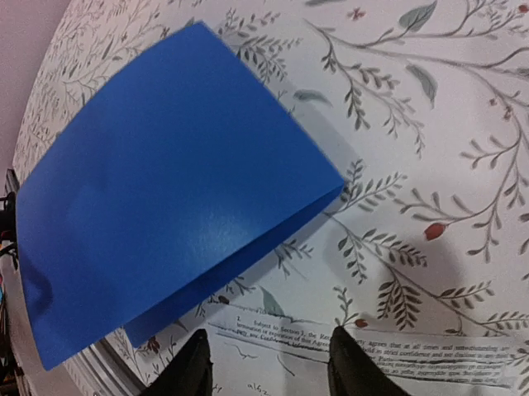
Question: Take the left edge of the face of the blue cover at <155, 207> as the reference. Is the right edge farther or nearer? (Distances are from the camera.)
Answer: Nearer.

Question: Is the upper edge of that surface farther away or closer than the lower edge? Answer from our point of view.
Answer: Farther away.

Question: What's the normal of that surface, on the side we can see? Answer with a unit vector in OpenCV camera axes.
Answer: x=-0.21, y=-0.27, z=-0.94

